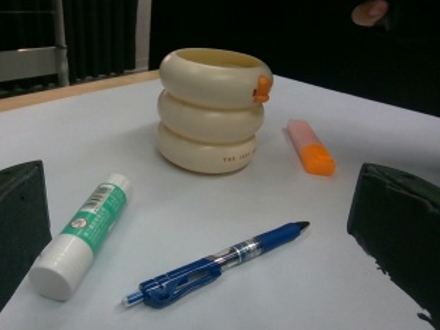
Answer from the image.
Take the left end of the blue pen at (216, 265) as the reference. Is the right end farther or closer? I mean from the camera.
Farther

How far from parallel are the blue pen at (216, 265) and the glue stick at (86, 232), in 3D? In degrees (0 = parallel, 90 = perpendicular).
46 deg

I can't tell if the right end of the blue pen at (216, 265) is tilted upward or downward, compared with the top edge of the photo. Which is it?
Up

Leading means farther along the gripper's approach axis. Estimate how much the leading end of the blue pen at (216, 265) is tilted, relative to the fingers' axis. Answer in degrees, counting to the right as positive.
59

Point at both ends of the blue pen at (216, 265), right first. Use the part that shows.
(307, 222) and (124, 307)

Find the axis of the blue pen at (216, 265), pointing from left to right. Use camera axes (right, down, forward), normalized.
x=0.77, y=-0.21, z=0.60

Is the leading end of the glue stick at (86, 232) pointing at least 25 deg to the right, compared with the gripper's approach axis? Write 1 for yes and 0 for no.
0

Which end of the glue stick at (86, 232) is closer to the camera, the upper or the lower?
Lower

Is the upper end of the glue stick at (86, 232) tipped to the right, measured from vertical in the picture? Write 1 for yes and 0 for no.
1

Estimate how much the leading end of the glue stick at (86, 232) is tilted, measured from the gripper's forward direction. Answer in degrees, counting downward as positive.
-13

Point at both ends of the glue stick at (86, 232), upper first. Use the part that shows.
(123, 176) and (44, 296)

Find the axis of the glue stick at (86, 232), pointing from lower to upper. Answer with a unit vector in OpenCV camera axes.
x=0.09, y=-0.51, z=0.86

